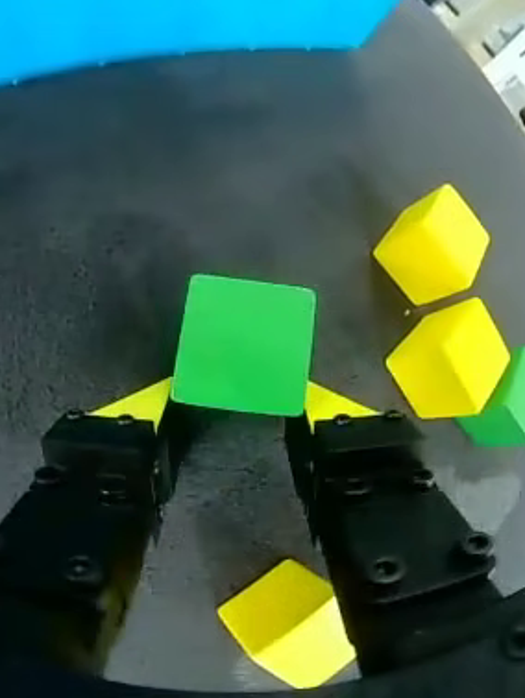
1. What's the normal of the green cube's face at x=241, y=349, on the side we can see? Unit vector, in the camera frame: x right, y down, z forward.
x=0.14, y=0.00, z=-0.99
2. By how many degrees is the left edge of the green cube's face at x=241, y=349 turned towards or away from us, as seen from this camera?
towards by 5°
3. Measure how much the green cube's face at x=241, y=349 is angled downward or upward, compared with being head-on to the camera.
0°
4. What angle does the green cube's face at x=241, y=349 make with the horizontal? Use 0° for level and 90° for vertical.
15°
